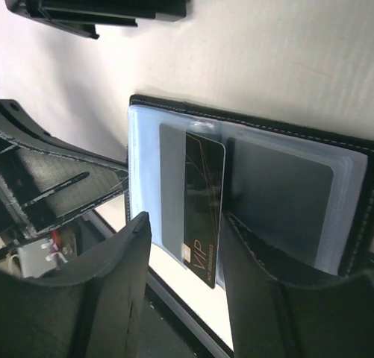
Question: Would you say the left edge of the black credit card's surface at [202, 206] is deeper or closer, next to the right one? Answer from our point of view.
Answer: deeper

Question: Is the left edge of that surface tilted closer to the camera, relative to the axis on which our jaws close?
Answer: nope

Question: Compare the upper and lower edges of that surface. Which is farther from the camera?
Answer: the lower edge

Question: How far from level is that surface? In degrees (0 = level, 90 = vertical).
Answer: 7 degrees

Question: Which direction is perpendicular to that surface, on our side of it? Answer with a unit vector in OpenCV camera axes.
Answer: x=-0.79, y=0.18, z=-0.59

